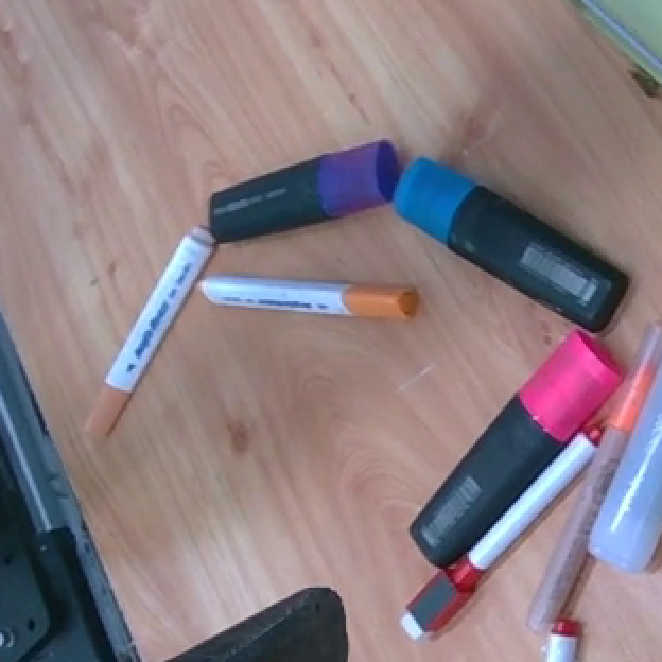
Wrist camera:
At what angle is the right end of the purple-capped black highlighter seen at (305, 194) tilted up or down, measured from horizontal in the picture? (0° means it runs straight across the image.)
17° up
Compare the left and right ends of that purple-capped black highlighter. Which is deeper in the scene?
left
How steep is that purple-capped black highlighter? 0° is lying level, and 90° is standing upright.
2°
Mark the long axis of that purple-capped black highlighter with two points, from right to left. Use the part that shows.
(400, 165) and (207, 224)
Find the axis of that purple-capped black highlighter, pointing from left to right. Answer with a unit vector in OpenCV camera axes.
x=0.70, y=-0.16, z=-0.70
